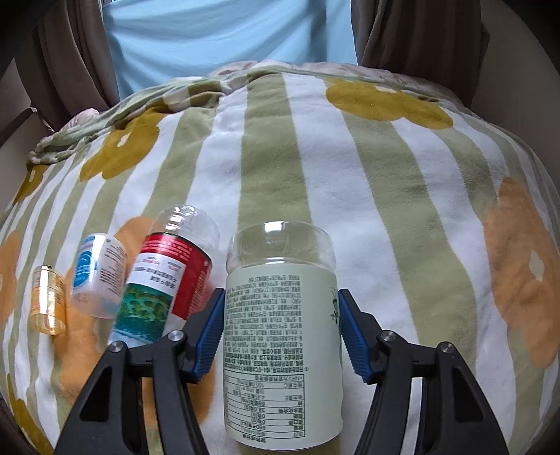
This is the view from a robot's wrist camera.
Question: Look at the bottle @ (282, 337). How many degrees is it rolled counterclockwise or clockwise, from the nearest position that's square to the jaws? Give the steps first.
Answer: Ends: upper (283, 221); lower (281, 450)
Axis, lower to upper (right, down, forward): (0.01, -0.86, 0.51)
Fingers: (0.00, -0.21, 0.98)
Result: Clockwise by 1°

